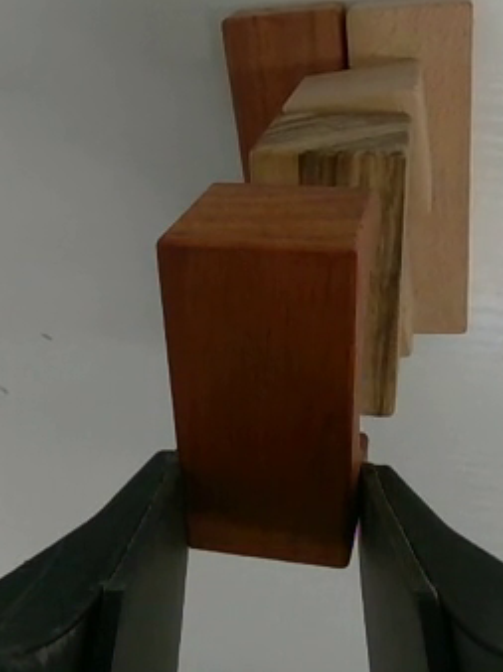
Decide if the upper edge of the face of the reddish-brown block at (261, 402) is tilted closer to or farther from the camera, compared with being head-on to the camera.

closer to the camera

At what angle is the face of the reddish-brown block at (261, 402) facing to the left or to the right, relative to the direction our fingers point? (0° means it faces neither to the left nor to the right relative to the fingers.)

to the left by 12 degrees

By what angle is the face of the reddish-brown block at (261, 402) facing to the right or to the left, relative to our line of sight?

to the left by 15 degrees

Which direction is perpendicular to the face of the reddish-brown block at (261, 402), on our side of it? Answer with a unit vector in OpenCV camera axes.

x=-0.23, y=0.47, z=-0.85

